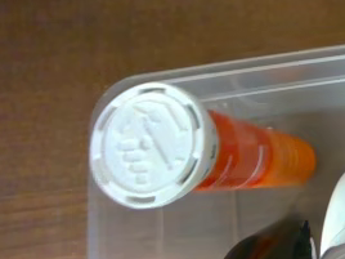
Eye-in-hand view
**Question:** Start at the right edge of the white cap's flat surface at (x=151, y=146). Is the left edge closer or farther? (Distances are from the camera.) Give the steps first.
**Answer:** Normal (right, down, forward): (-0.52, -0.13, -0.84)
Result: farther

